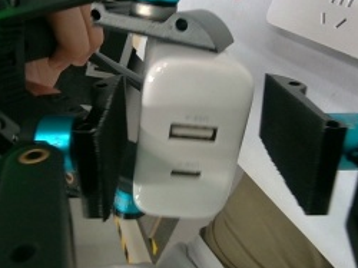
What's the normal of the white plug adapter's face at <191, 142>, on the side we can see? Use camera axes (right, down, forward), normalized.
x=0.00, y=0.42, z=-0.91
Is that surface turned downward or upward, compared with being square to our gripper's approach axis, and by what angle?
Down by 1 degree.
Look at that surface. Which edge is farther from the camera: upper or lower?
Lower.
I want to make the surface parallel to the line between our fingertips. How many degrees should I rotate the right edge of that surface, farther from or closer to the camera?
Turn it farther from the camera by 3 degrees.
